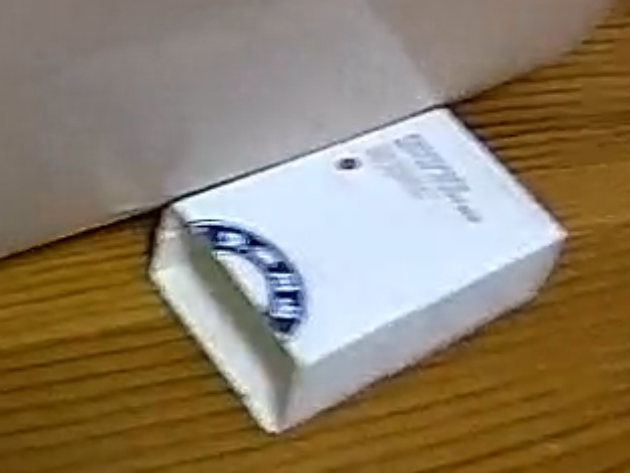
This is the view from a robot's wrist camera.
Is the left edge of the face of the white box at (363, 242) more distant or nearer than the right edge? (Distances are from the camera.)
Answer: Nearer
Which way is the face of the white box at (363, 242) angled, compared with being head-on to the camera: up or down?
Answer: Up
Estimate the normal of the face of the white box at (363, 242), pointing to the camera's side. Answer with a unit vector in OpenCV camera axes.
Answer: x=0.33, y=-0.66, z=-0.67
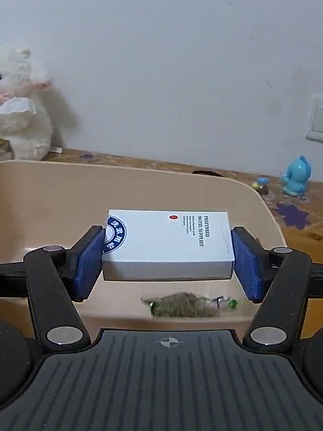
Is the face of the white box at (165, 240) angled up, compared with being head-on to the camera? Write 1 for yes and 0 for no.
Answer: 1
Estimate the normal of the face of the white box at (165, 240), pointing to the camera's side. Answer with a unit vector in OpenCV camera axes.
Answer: x=0.00, y=-0.63, z=-0.78
